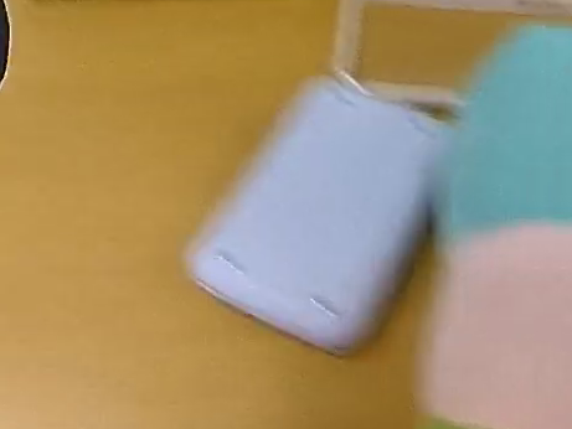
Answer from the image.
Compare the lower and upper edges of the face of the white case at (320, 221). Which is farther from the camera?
Upper.

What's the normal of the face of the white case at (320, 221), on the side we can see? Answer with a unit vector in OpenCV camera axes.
(0.00, -0.45, -0.89)

